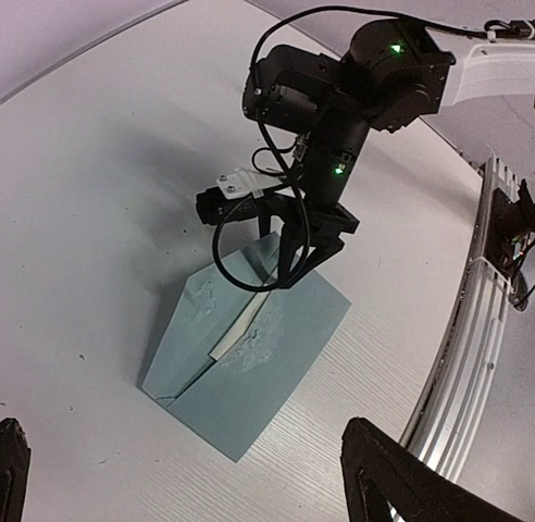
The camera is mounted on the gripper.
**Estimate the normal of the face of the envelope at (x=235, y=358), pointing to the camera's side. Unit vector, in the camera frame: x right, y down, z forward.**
[0.34, -0.37, -0.86]

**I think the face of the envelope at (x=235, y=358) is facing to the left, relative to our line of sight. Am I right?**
No

